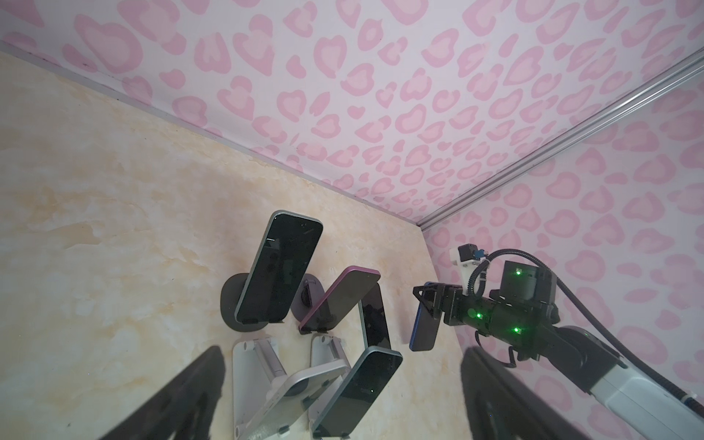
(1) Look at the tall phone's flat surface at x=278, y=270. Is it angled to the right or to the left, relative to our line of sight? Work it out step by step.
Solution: Normal (right, down, forward): x=0.54, y=0.42, z=-0.73
Result: right
